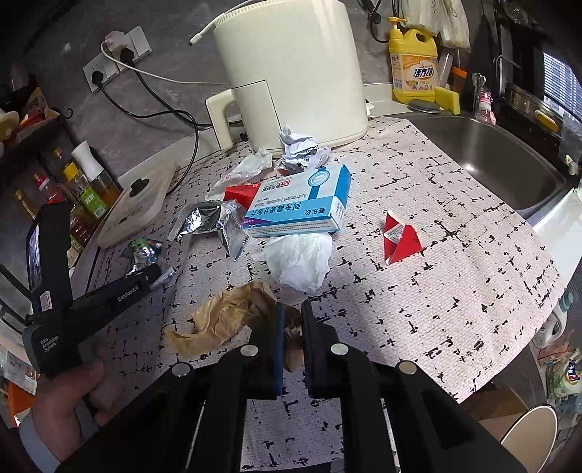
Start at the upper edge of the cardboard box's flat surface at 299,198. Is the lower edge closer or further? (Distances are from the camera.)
closer
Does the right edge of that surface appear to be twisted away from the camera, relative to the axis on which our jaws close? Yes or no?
no
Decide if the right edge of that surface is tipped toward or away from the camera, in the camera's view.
toward
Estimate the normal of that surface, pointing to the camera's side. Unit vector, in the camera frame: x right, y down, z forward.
x=-0.53, y=-0.54, z=-0.66
